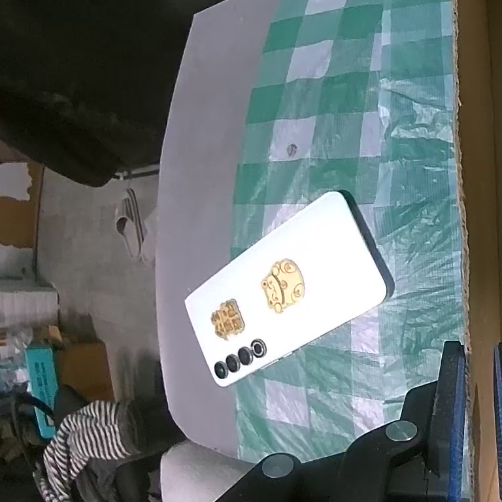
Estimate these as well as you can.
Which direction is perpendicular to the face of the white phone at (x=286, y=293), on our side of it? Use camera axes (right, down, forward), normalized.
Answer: x=-0.62, y=-0.05, z=-0.78
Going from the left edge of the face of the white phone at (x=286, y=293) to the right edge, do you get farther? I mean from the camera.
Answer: no
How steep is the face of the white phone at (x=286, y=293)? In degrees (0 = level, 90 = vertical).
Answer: 1 degree
